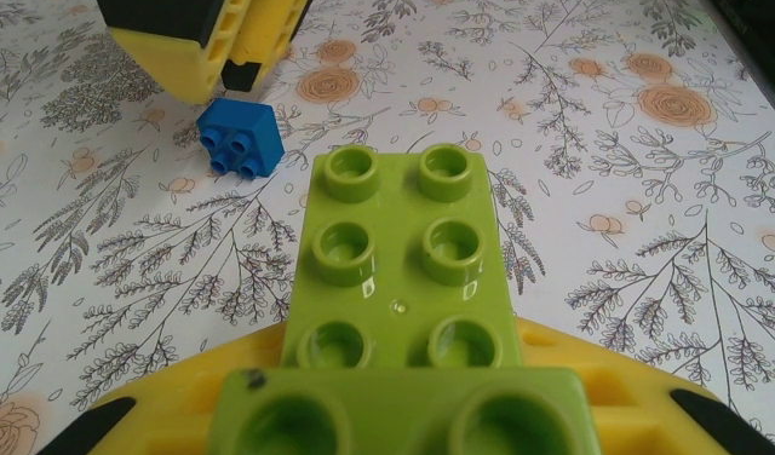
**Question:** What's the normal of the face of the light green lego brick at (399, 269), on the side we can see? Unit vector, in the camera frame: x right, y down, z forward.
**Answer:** [-0.03, -0.58, -0.82]

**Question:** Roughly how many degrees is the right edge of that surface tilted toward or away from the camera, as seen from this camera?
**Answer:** Toward by 1 deg.

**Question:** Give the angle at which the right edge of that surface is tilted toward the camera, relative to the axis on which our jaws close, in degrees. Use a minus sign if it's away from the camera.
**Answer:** 0

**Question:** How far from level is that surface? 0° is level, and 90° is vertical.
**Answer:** 4 deg.

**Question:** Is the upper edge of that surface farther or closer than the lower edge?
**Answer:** Farther.

